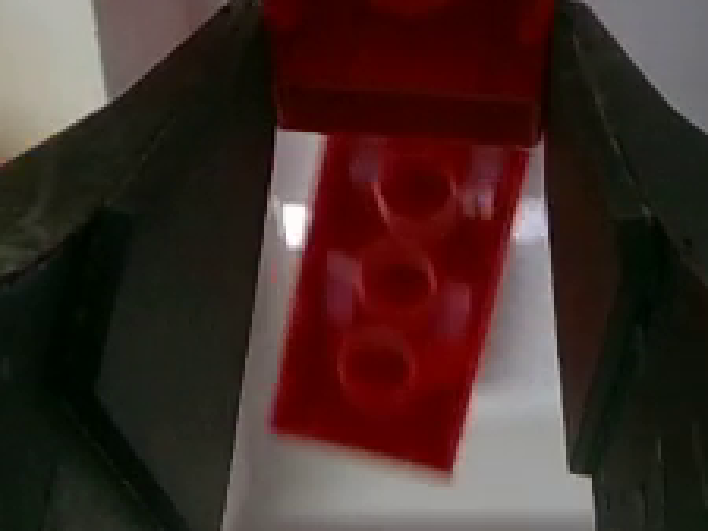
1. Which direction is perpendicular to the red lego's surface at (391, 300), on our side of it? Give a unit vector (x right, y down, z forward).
[-0.26, 0.50, -0.83]
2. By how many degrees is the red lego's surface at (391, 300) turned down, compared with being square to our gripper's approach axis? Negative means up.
-37
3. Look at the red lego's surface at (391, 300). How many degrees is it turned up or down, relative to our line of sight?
down by 32 degrees
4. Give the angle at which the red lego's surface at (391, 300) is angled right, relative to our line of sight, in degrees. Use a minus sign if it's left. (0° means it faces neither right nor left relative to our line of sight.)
-16
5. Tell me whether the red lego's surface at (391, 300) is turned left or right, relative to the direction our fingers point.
left
